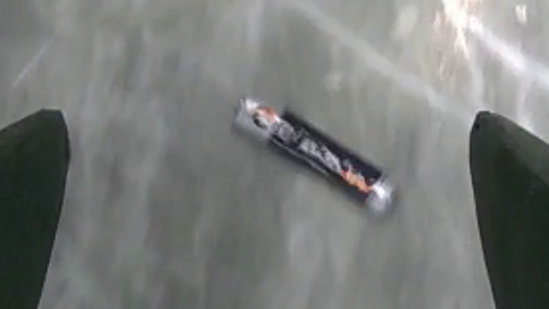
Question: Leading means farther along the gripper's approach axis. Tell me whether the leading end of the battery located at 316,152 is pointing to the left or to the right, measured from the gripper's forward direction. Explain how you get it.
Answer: Ends: left 238,104; right 396,201
Axis, right to left (right, down, forward): x=-0.85, y=-0.52, z=0.00
Fingers: x=0.02, y=-0.85, z=0.52
Result: To the left

